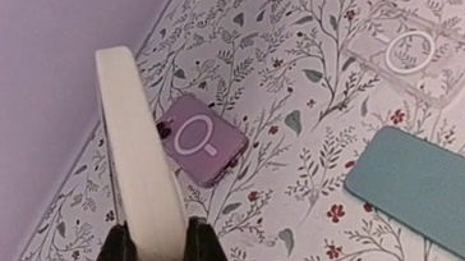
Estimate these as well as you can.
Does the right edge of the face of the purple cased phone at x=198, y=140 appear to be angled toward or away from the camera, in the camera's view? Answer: Toward
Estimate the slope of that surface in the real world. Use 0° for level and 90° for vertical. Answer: 0 deg
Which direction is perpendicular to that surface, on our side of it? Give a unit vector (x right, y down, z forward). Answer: x=-0.52, y=-0.51, z=-0.68
